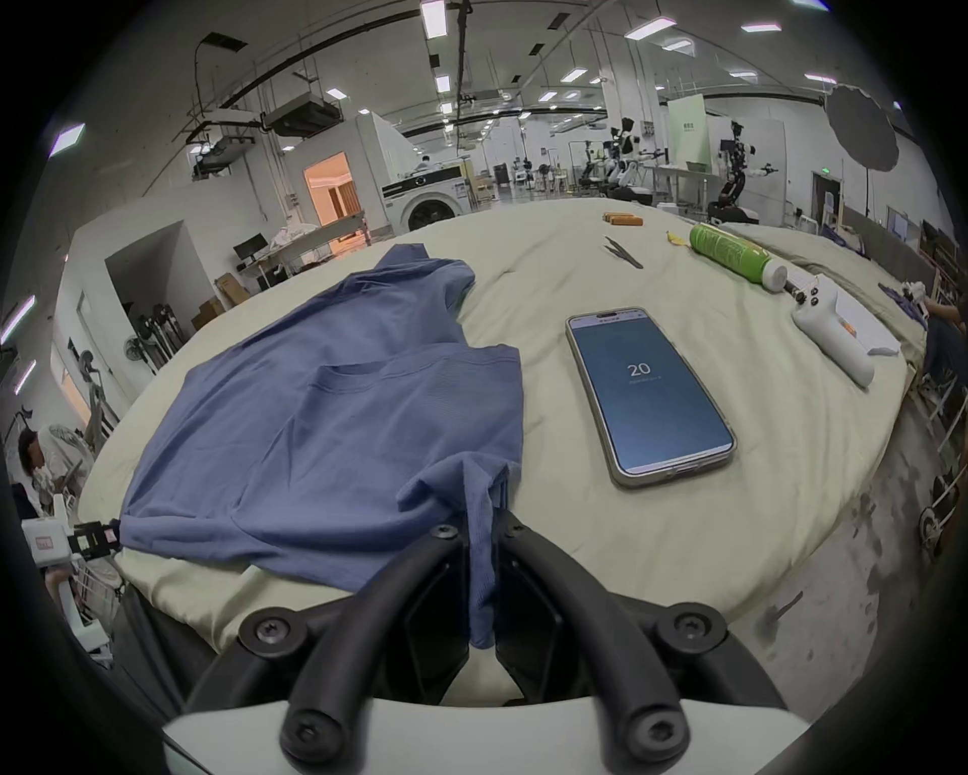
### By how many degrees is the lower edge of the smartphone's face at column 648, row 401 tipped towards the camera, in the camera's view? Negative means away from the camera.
44

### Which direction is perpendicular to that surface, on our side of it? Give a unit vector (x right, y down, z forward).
[-0.20, -0.72, -0.66]

